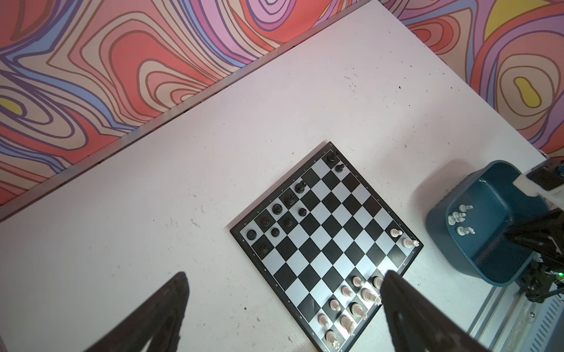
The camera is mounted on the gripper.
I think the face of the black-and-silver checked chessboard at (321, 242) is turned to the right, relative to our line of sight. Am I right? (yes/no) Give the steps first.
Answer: Normal (right, down, forward): x=0.12, y=-0.28, z=-0.95
Result: yes
